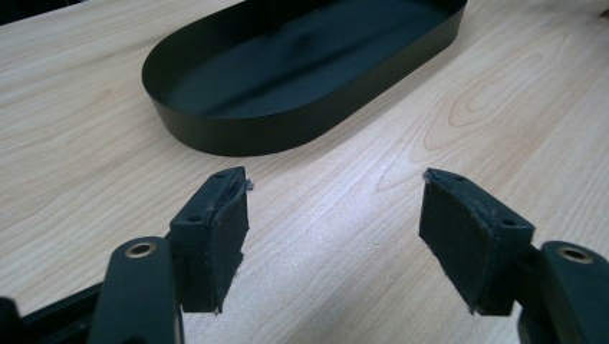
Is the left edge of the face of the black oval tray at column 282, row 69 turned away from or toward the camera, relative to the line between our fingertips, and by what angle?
3 degrees away from the camera
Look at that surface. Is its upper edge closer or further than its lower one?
further
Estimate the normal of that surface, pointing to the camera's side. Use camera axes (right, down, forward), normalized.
(-0.05, -0.64, -0.77)
